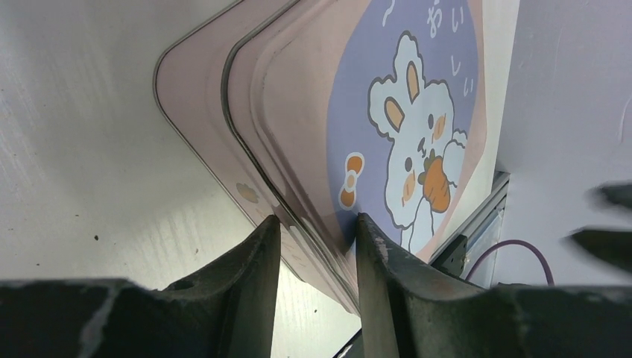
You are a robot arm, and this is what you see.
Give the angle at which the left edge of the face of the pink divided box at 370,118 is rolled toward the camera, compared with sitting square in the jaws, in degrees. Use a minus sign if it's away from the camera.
47
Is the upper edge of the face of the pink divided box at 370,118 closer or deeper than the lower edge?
Closer.
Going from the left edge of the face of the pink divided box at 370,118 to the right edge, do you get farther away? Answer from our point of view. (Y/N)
Y
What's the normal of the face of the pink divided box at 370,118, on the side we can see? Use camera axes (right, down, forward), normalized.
(0.72, 0.22, -0.66)
